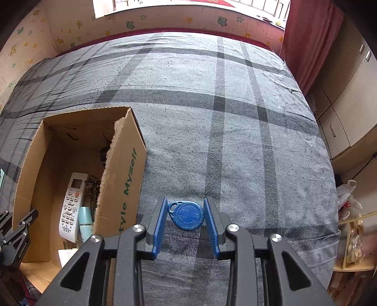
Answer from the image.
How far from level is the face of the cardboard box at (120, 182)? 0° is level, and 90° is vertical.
89 degrees

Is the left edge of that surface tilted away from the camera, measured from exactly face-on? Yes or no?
No

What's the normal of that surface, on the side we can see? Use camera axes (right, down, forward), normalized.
x=1.00, y=0.07, z=-0.02

